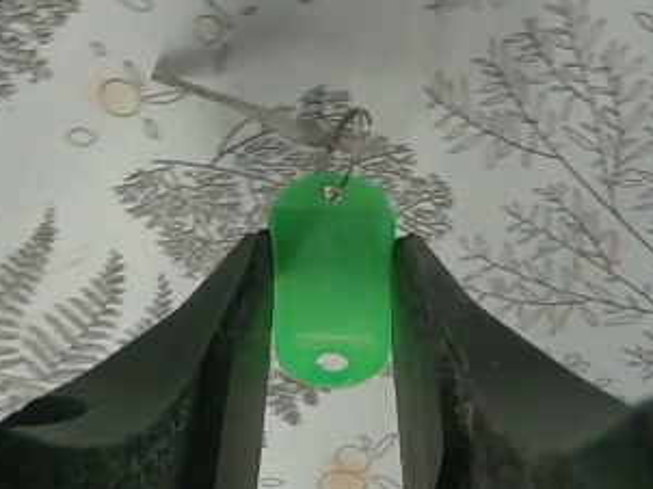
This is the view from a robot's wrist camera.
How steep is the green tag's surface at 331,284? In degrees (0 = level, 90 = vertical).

8 degrees.

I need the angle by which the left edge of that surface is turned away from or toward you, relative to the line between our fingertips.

4 degrees toward.

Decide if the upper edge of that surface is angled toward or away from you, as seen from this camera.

Toward.

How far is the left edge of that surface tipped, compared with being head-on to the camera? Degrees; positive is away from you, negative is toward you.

-4

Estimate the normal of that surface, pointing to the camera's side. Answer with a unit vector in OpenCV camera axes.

[0.05, 0.43, -0.90]

